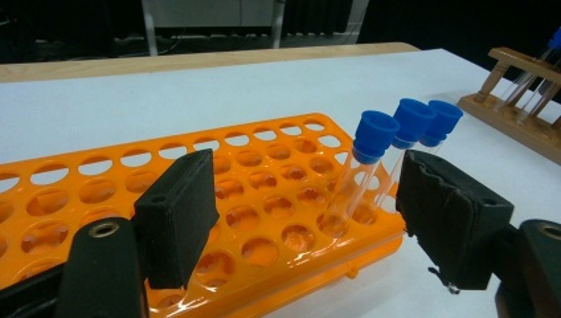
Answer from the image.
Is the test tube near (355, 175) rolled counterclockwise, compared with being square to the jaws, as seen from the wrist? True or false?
false
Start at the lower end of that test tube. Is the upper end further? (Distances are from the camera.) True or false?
false
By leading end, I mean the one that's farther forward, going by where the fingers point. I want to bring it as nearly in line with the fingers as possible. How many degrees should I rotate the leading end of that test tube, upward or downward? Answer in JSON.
{"turn": "up", "degrees": 65}
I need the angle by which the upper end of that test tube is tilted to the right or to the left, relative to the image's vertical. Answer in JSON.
{"direction": "right", "degrees": 24}
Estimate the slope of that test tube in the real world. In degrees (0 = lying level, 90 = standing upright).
88 degrees
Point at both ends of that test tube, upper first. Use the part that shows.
(383, 113) and (328, 235)
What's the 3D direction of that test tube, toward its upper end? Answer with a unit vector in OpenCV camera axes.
(0.14, -0.73, -0.67)
